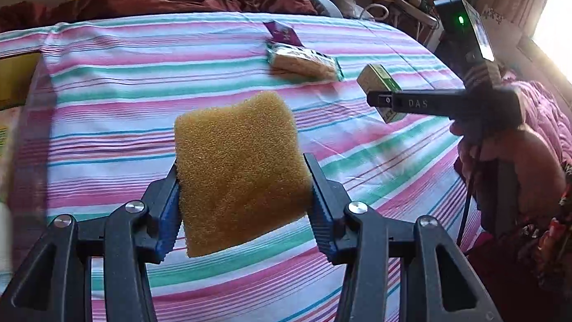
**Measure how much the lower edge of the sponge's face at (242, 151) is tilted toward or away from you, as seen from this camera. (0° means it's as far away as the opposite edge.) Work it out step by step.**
Normal (right, down, forward): x=0.14, y=-0.39, z=-0.91
Result: 25° toward me

